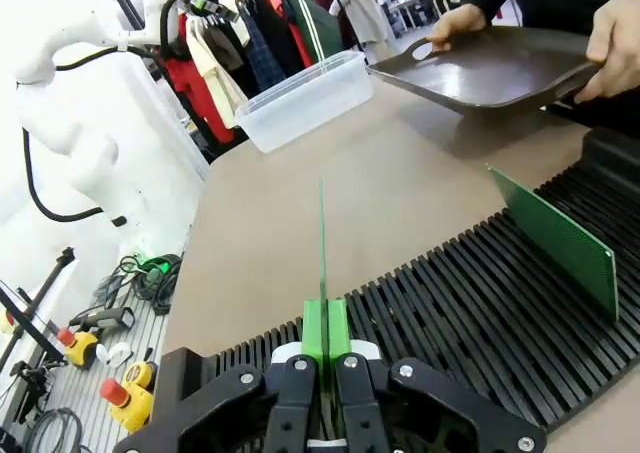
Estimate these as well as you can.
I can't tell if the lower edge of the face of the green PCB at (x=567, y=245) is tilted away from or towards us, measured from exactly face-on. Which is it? away from us
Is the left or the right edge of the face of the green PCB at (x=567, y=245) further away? the left edge
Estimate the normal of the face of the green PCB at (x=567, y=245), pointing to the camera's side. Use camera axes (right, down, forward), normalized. x=-0.75, y=0.63, z=0.20
